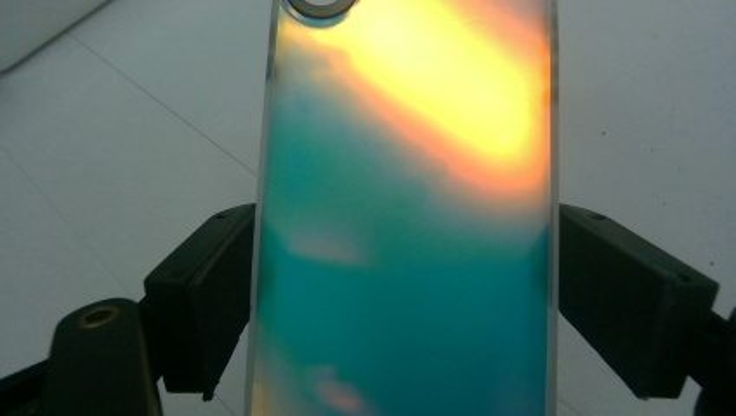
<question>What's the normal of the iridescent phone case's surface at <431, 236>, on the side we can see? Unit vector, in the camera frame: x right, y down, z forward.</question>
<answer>(-0.04, -0.10, -0.99)</answer>
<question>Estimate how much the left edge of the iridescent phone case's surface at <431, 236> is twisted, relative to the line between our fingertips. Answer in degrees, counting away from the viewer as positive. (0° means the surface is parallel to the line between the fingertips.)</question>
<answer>3</answer>
